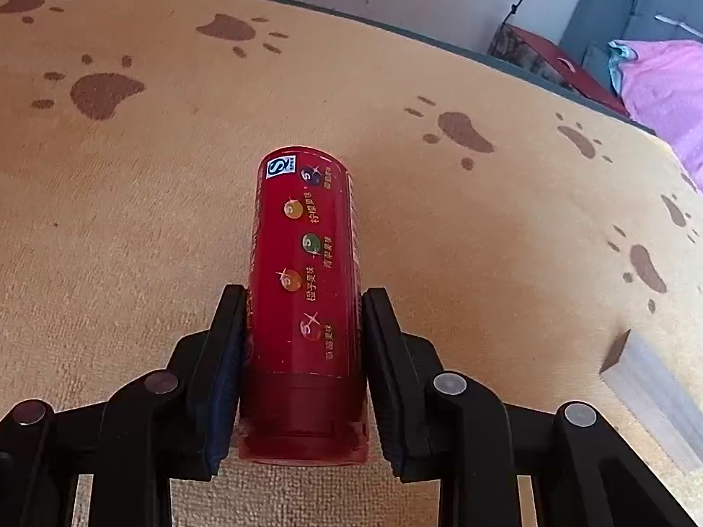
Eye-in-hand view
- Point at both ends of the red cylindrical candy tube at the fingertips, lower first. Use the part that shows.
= <304, 466> and <304, 145>
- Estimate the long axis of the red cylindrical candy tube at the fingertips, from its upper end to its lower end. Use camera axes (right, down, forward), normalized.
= x=0.06, y=0.88, z=-0.47
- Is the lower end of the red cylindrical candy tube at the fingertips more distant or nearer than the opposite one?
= Nearer
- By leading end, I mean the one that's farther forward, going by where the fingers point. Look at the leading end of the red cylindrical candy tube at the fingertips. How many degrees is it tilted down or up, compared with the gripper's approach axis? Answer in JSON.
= {"direction": "up", "degrees": 36}
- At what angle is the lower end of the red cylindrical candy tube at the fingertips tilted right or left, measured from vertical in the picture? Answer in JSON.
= {"direction": "none", "degrees": 0}
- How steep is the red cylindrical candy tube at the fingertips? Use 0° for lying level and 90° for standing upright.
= 8°
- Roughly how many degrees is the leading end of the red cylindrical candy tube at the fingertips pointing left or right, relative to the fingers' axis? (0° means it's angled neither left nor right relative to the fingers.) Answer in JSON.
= {"direction": "none", "degrees": 0}
